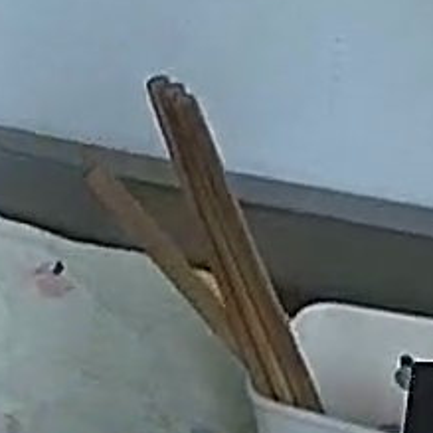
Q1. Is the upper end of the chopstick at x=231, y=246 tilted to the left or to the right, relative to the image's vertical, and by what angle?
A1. Left by 22°.

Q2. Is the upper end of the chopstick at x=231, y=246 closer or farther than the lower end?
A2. Closer.

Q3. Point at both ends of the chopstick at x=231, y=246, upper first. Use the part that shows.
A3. x=162, y=74 and x=303, y=417

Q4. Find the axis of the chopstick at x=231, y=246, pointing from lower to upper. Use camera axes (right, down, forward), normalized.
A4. [-0.35, -0.86, -0.37]

